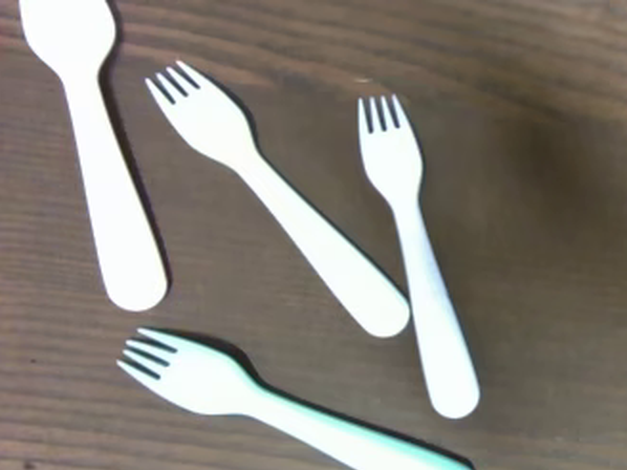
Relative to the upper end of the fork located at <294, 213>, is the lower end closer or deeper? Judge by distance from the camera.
Closer.
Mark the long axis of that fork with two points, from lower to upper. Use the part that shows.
<401, 330> and <162, 70>
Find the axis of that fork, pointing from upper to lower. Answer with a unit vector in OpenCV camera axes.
x=0.60, y=0.71, z=-0.37
